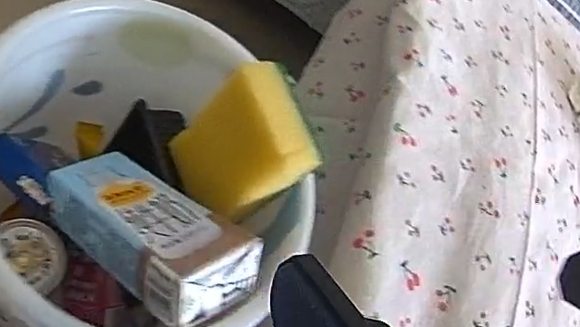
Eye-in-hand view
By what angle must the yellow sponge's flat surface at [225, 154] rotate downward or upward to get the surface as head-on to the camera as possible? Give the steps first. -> Normal (right, down, forward): [-0.72, 0.10, -0.69]
Result: turn it 8° upward
